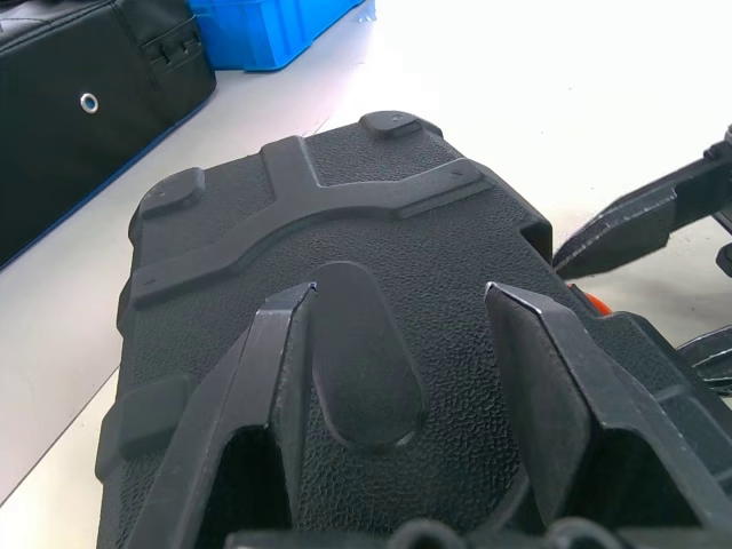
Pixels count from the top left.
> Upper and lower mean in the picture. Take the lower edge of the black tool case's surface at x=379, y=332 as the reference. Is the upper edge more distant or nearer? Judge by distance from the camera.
more distant
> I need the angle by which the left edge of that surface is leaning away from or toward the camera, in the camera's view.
11 degrees away
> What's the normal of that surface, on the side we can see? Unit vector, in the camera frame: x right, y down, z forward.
[-0.17, -0.68, -0.71]
